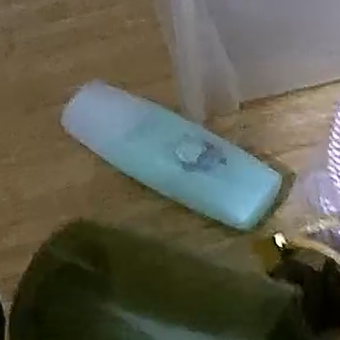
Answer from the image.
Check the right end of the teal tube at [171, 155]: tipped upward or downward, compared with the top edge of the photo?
down
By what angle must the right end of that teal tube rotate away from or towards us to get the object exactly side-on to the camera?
turn it 25 degrees away from us
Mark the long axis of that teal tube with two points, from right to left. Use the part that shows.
[274, 210] and [68, 98]
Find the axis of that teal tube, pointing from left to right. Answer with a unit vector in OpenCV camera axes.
[0.80, 0.44, -0.40]
